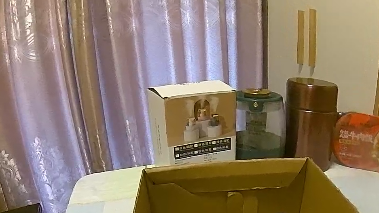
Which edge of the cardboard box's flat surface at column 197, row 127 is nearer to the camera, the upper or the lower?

Upper

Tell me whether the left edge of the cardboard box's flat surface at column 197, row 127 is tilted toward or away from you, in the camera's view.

Toward

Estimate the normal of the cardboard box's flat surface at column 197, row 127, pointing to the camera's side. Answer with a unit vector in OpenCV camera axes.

x=0.31, y=0.19, z=-0.93

